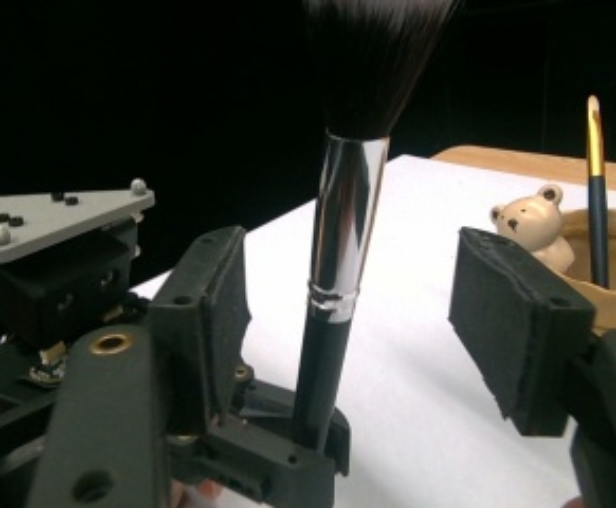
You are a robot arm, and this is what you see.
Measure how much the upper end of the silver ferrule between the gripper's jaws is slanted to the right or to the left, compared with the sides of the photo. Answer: 9° right
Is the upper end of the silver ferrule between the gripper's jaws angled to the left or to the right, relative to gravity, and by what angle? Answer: 20° right
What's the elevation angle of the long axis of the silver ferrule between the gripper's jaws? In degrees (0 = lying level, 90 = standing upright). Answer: 70°
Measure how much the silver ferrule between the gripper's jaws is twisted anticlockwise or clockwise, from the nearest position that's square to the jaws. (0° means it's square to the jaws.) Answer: 6° clockwise
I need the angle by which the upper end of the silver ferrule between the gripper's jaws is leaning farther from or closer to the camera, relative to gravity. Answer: 2° closer
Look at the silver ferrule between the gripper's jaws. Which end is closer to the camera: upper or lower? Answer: upper
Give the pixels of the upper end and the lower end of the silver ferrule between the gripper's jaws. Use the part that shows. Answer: (360, 134) and (329, 321)
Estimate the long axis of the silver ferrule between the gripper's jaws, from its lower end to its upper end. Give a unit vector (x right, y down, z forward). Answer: [0.10, -0.86, -0.50]
